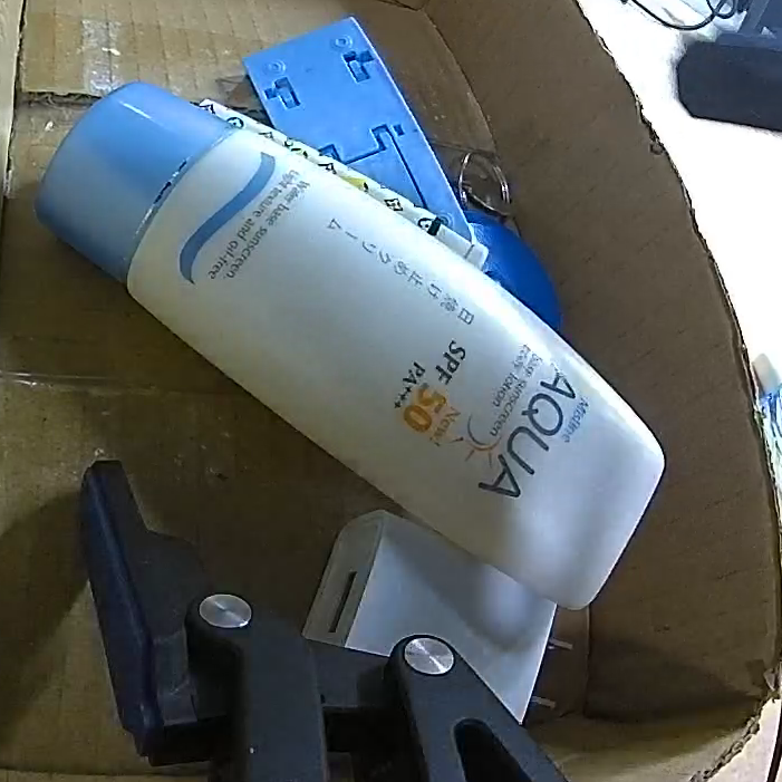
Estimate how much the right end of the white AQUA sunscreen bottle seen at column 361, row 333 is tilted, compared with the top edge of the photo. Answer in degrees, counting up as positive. -39
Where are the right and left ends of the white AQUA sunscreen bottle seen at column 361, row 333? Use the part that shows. column 617, row 567 and column 73, row 125
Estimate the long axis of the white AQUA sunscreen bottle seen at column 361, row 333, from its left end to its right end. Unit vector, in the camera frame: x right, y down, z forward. x=0.78, y=0.62, z=0.01
